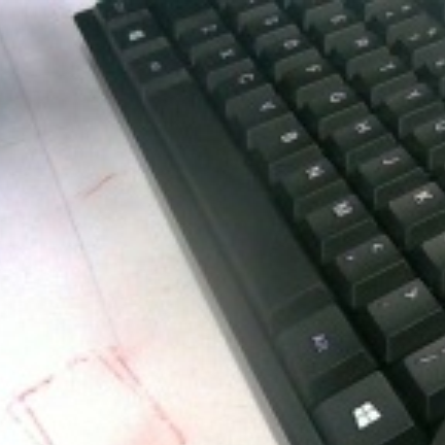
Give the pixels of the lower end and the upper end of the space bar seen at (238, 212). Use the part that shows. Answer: (301, 320) and (166, 87)
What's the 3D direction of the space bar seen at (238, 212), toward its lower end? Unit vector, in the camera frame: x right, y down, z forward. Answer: x=0.24, y=0.53, z=-0.81
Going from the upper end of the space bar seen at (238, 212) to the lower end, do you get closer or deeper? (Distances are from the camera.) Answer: closer
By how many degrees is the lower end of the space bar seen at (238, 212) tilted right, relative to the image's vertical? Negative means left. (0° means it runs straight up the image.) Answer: 30
